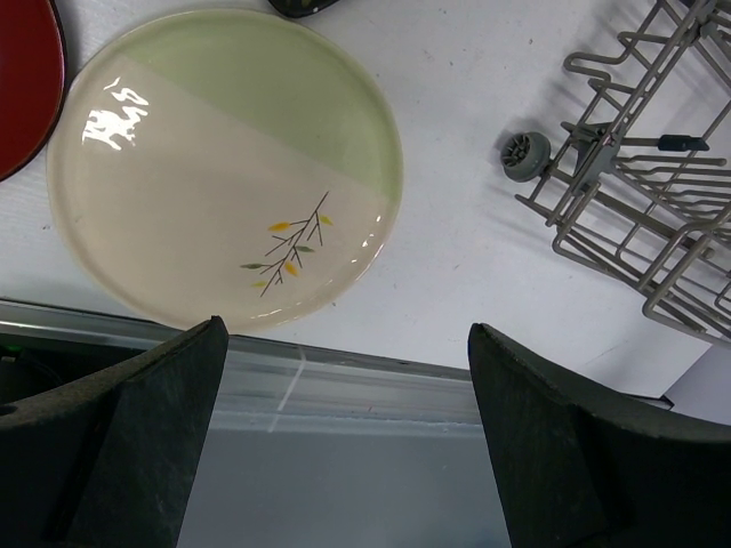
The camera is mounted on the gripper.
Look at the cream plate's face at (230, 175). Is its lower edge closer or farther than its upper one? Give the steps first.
Normal (right, down, forward): [0.35, 0.53, -0.77]
Result: Farther
